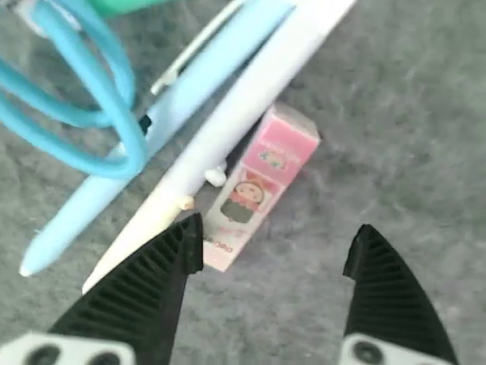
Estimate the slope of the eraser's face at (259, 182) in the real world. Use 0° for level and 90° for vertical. 6 deg
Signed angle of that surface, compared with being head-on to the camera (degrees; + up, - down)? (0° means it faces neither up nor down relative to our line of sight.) -32
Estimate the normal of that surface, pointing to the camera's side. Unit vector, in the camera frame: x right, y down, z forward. (-0.06, 0.53, -0.84)
